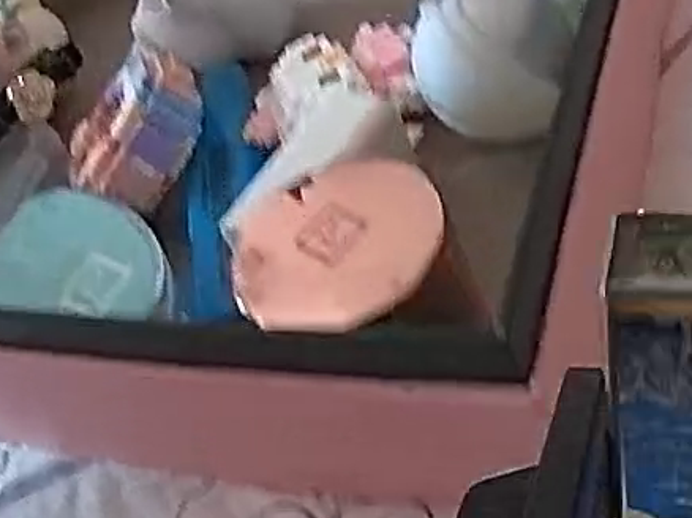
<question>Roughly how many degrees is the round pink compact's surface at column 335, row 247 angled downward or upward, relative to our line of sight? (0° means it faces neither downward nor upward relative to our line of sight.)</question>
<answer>44° up.</answer>
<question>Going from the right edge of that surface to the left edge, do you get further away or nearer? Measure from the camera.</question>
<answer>Further away.</answer>
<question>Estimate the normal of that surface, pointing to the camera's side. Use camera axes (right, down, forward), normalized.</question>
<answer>[-0.33, -0.64, -0.69]</answer>
